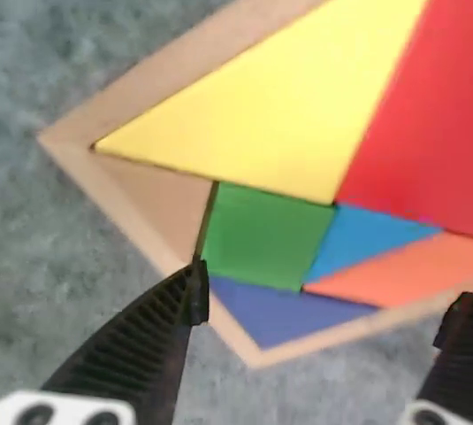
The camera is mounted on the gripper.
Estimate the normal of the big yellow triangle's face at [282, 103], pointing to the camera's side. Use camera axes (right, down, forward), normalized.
(-0.04, 0.55, -0.83)
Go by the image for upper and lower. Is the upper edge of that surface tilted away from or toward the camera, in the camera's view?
Toward the camera
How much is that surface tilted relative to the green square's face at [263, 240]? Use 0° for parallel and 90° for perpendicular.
2°
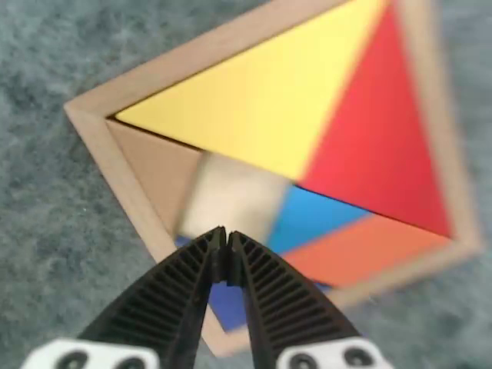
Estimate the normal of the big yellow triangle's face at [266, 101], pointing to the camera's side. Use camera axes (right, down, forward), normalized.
(0.04, 0.28, -0.96)
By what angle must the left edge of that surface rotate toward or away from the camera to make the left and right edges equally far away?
Turn it 6° away from the camera
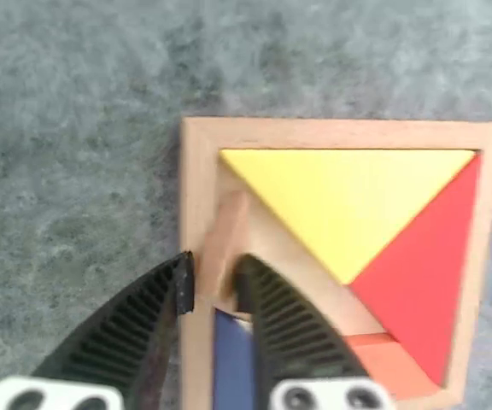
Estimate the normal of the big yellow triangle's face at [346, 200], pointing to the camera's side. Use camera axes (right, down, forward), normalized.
(0.31, 0.20, -0.93)
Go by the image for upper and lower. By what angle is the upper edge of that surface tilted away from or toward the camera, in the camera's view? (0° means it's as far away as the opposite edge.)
13° toward the camera
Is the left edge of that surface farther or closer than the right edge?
Closer
